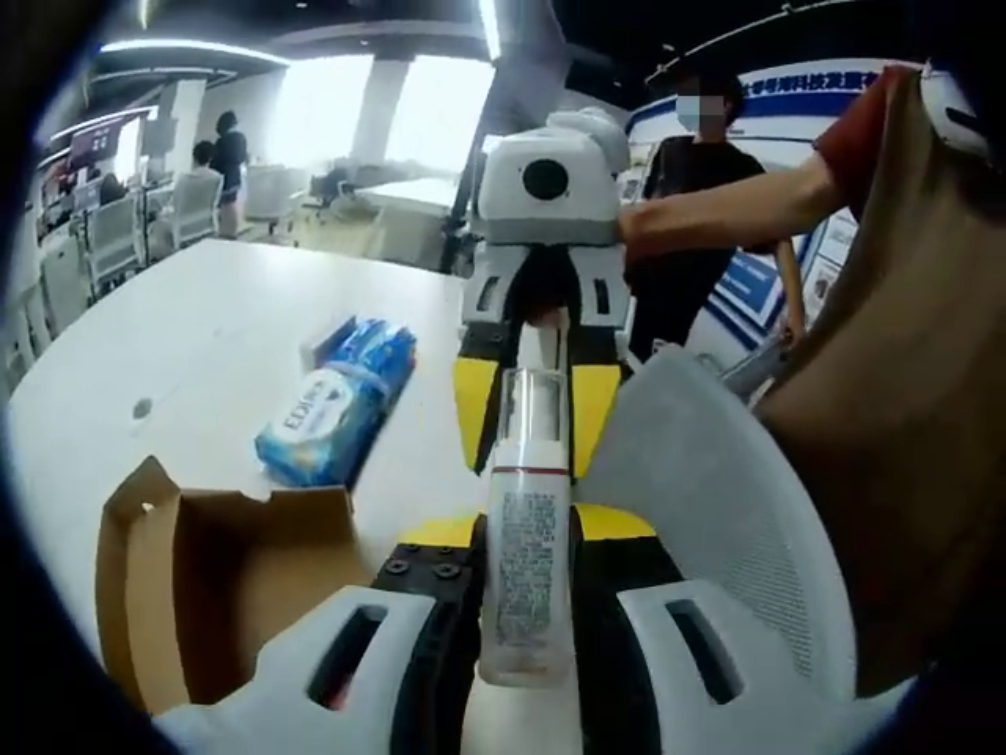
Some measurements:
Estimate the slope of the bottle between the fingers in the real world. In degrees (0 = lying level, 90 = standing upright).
25 degrees
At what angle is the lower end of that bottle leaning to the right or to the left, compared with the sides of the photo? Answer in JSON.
{"direction": "left", "degrees": 3}
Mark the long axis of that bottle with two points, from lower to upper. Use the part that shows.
<518, 686> and <534, 369>
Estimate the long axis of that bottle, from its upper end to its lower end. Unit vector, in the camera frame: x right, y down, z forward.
x=-0.08, y=0.87, z=-0.49
